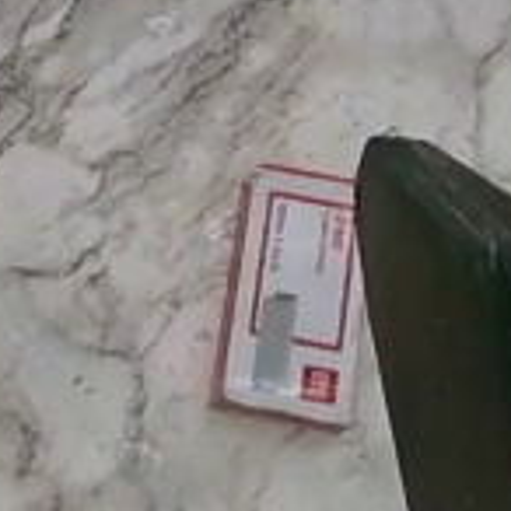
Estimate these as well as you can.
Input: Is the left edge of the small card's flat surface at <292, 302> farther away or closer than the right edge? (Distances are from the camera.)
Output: closer
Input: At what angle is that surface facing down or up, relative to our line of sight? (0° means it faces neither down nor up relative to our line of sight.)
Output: up by 11°
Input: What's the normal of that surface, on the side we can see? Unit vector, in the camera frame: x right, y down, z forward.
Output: (0.16, -0.22, -0.96)
